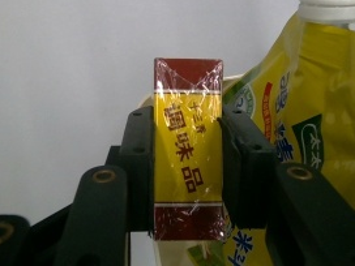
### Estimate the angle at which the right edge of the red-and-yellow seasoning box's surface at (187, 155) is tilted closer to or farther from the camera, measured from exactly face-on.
7 deg farther from the camera

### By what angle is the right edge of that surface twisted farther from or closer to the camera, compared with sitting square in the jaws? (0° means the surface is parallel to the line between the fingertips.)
1 deg farther from the camera

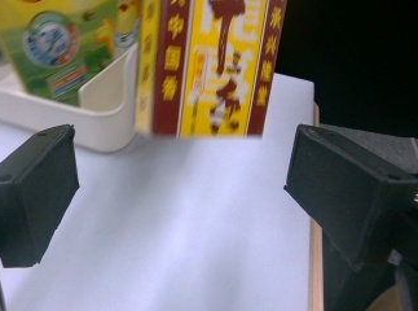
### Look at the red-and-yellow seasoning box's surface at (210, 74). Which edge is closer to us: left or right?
the left edge

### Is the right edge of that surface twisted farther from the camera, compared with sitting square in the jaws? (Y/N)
Y

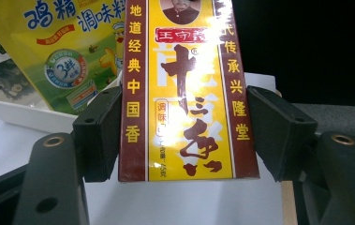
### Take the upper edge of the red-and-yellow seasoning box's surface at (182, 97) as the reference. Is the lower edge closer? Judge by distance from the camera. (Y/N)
Y

